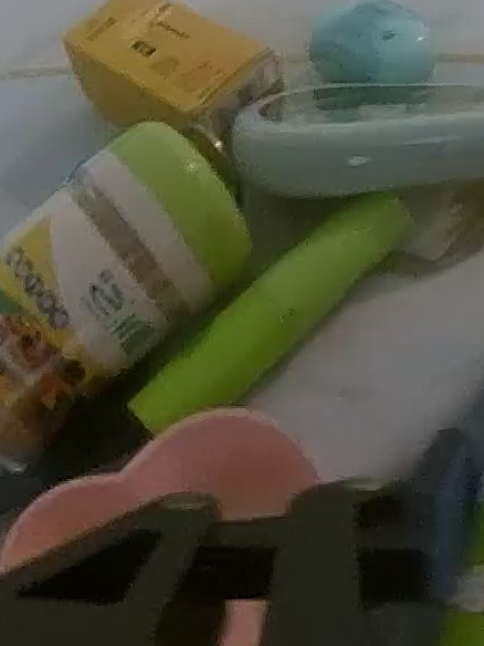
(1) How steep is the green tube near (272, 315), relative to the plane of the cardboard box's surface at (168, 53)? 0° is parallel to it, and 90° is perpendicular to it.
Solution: 3 degrees
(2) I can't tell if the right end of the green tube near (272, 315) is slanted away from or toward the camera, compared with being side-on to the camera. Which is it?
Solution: away
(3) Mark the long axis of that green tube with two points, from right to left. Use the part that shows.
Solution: (399, 199) and (150, 433)
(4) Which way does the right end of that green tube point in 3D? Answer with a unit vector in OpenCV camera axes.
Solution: x=0.73, y=-0.67, z=0.16
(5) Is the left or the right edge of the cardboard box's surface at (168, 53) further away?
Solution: left
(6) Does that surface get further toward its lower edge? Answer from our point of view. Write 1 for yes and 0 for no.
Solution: 0
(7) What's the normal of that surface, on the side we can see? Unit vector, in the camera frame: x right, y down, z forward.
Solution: x=-0.32, y=-0.48, z=-0.82
